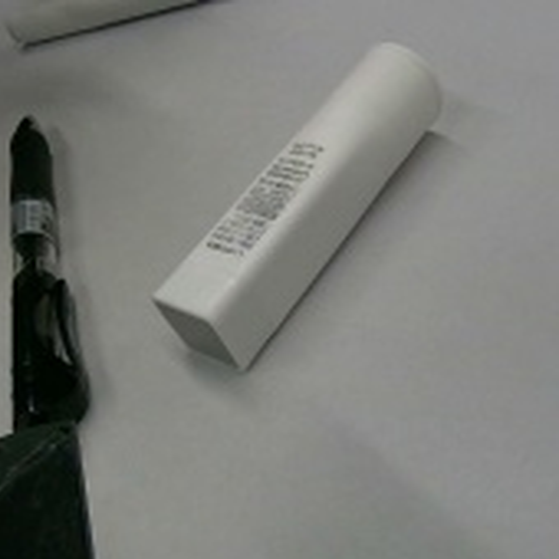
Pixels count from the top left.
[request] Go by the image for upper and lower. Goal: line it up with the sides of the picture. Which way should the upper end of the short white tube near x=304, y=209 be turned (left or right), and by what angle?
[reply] Turn it left by 39 deg
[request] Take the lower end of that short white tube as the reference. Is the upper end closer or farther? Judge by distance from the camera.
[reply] Farther
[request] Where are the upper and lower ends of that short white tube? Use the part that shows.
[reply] x=424, y=62 and x=192, y=347
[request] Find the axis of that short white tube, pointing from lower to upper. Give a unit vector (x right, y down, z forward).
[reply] x=0.57, y=-0.72, z=0.39
